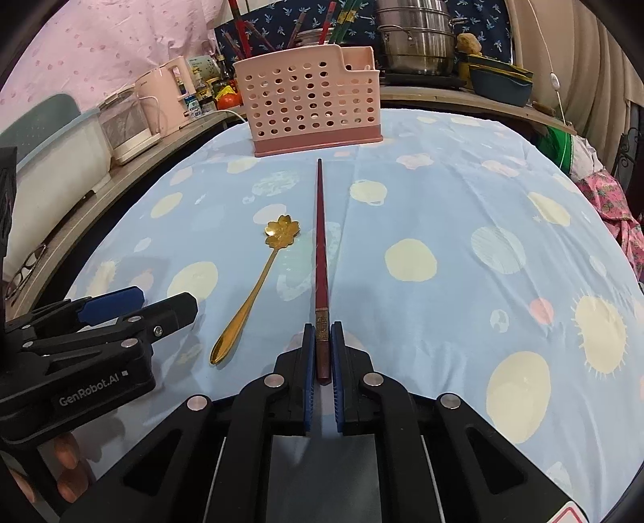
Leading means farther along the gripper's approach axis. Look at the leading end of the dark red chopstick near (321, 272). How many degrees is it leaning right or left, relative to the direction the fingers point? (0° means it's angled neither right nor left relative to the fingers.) 1° left
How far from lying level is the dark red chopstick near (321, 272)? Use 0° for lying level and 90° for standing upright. 1°
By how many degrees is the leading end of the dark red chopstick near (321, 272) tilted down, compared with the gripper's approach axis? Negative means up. -32
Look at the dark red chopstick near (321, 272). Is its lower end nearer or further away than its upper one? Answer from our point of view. Nearer
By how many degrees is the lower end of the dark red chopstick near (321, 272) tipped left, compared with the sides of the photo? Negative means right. -1
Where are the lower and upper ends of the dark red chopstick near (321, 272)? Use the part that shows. (323, 385) and (319, 159)
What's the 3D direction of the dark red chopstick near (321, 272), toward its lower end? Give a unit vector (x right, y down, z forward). (0.02, 0.71, -0.71)
